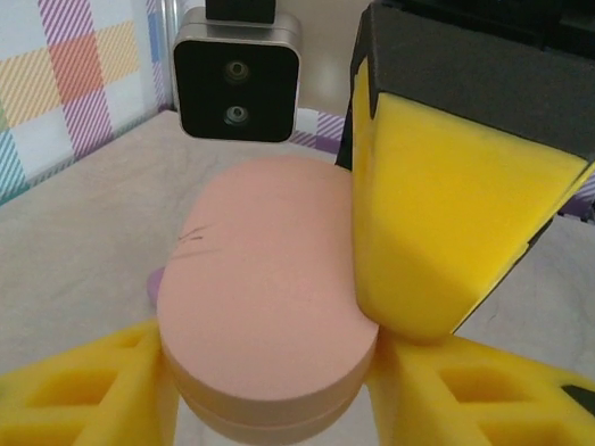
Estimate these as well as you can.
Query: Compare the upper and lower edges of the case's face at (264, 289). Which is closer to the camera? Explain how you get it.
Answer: Normal (right, down, forward): (0.03, -0.62, -0.79)
Result: Lower
